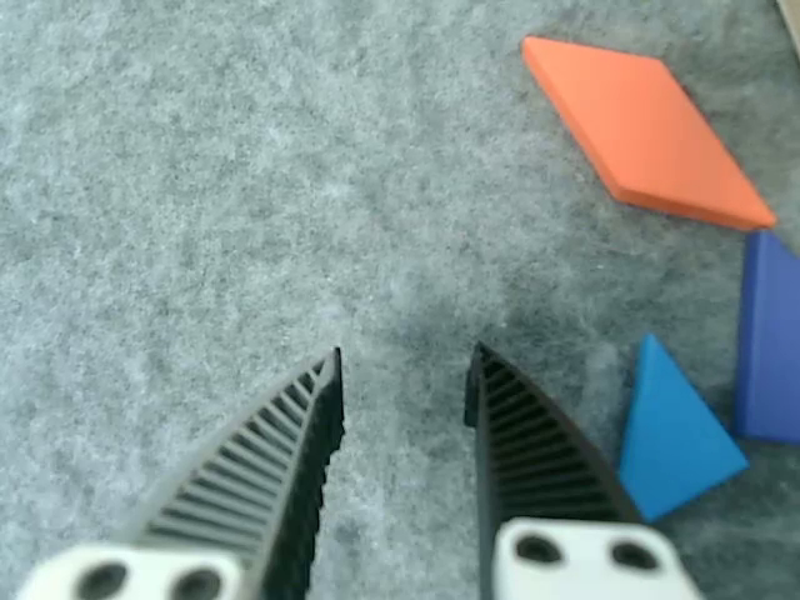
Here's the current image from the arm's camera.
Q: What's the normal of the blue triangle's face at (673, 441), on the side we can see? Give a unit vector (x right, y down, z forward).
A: (-0.24, -0.15, -0.96)
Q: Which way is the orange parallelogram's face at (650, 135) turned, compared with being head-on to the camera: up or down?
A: Up
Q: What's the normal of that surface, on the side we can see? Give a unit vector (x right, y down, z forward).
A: (-0.18, -0.19, -0.97)
